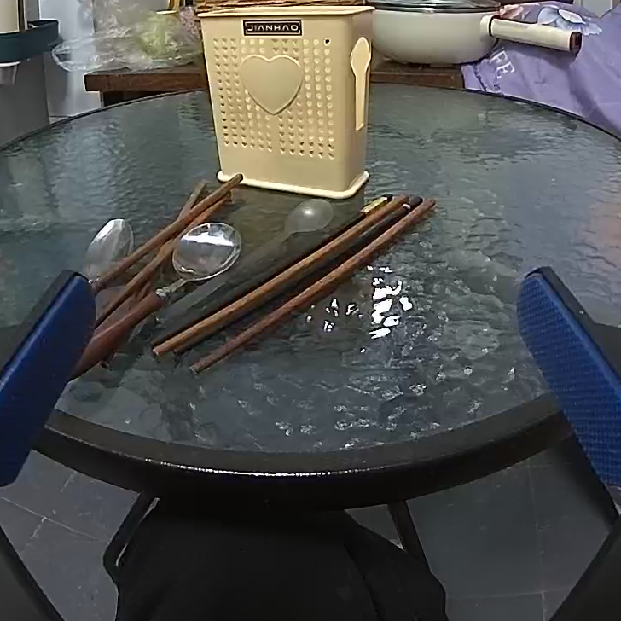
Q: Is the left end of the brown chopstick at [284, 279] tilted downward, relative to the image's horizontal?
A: yes
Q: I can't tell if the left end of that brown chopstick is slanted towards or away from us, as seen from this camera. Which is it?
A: towards
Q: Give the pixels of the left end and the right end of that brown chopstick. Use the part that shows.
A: [156, 357] and [408, 194]
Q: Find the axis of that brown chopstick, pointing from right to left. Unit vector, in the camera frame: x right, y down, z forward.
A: [-0.64, 0.48, -0.60]
